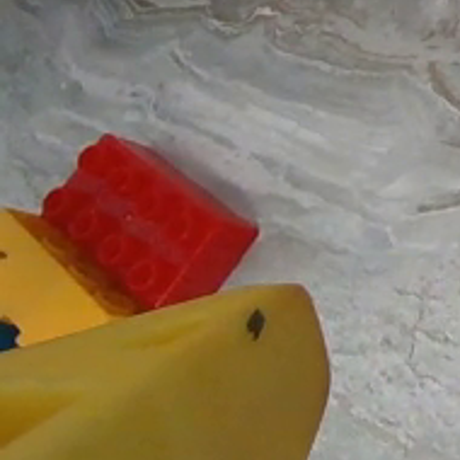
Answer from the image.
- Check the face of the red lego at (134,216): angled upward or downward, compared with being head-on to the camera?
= up
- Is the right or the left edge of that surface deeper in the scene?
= left
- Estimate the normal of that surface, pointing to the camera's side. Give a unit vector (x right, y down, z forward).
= (-0.51, -0.34, -0.79)
